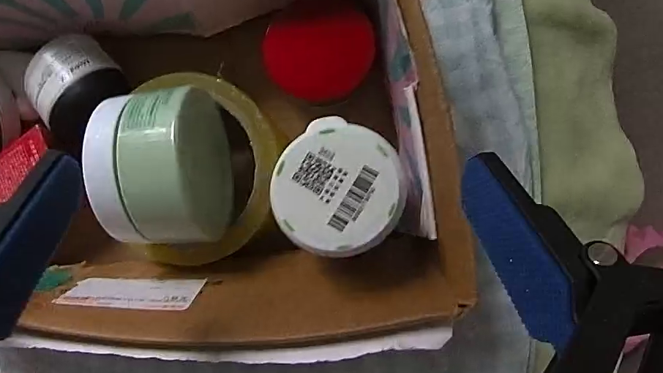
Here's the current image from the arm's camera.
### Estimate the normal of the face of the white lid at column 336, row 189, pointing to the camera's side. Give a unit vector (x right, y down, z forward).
[0.01, 0.04, -1.00]

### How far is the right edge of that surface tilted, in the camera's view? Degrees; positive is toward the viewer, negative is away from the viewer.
-1

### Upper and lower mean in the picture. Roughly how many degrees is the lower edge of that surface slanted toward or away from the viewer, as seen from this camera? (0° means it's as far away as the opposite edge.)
3 degrees away

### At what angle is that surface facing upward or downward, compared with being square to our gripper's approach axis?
32 degrees up

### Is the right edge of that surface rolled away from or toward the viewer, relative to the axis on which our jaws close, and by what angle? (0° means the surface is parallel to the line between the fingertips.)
8 degrees toward

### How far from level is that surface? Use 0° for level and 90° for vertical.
4 degrees

